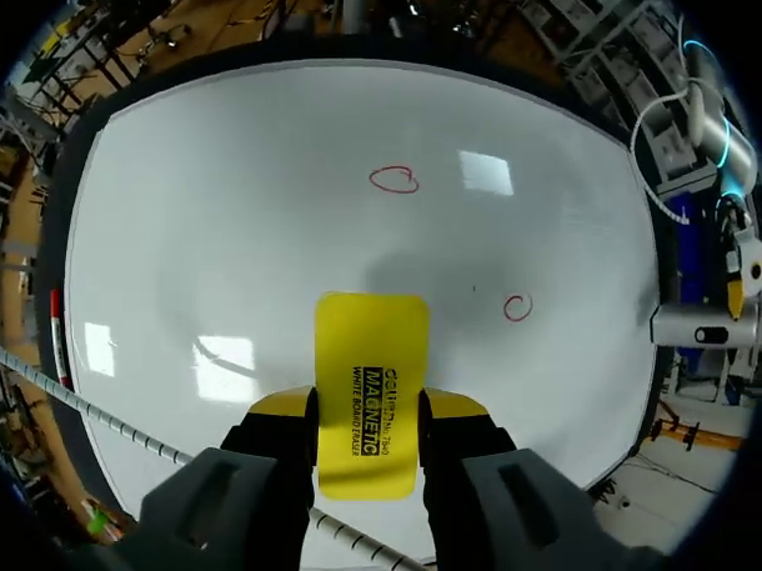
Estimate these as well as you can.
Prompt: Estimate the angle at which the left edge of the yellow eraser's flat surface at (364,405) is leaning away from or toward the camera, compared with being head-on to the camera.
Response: 4° toward

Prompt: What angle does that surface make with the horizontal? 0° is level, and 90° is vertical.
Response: 2°

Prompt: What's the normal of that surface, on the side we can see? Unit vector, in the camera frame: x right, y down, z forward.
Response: x=0.13, y=-0.08, z=-0.99

